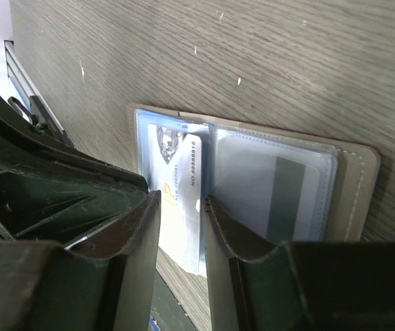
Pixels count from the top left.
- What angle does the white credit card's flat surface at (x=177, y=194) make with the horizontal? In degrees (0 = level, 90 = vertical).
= 2°
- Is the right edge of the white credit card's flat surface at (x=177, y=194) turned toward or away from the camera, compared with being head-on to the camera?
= toward
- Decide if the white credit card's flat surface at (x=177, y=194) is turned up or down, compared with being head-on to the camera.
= down
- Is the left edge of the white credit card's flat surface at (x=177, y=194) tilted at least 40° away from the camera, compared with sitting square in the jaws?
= yep
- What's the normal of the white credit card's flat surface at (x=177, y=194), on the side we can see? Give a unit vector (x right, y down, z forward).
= [-0.74, 0.22, -0.64]
